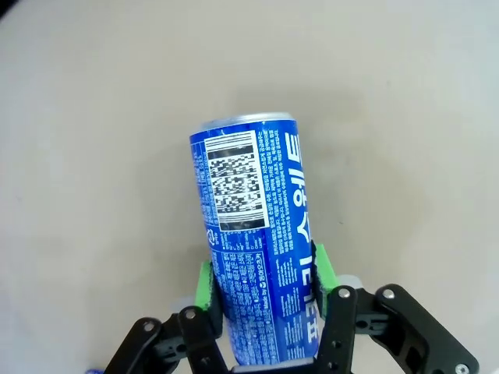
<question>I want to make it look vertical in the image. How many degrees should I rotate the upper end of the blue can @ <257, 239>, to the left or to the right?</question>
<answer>Turn it 7° to the right.</answer>
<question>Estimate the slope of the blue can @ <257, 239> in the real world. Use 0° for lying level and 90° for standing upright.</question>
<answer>5°.</answer>
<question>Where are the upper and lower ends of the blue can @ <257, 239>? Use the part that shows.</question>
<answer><242, 115> and <273, 363></answer>
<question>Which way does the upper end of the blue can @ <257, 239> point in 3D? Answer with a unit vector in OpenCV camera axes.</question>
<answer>[-0.12, -0.99, -0.03]</answer>
